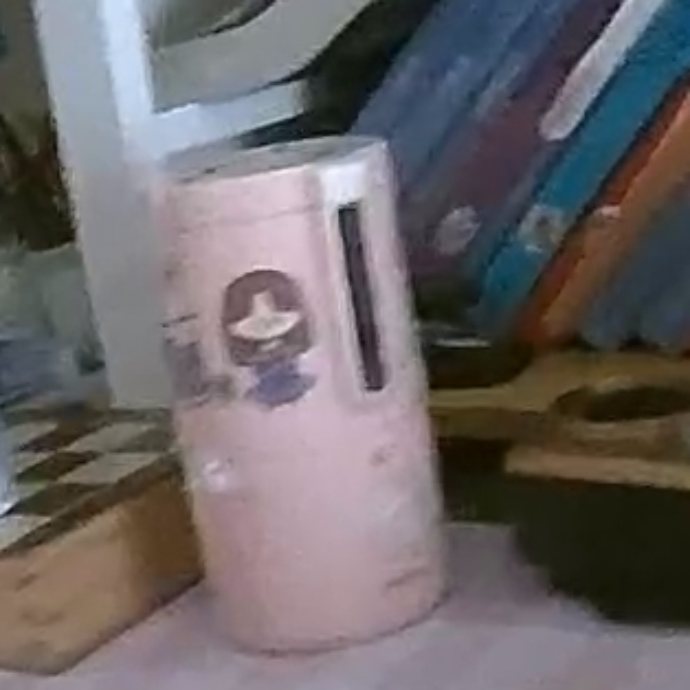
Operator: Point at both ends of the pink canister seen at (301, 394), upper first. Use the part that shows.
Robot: (264, 143) and (344, 647)
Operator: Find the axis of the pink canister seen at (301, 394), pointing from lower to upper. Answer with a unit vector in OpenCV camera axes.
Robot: (-0.16, -0.96, -0.22)
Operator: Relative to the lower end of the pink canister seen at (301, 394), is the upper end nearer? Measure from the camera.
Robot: Yes
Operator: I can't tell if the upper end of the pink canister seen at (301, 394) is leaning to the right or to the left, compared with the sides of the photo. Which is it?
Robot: Left
